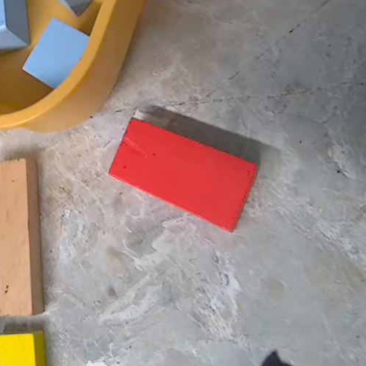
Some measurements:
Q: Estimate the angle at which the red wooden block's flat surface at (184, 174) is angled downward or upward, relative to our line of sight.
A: Up by 8°
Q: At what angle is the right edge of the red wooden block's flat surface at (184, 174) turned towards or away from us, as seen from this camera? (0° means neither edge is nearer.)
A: Towards by 7°
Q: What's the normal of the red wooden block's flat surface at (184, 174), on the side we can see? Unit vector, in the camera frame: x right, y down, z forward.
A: (-0.13, -0.12, -0.98)
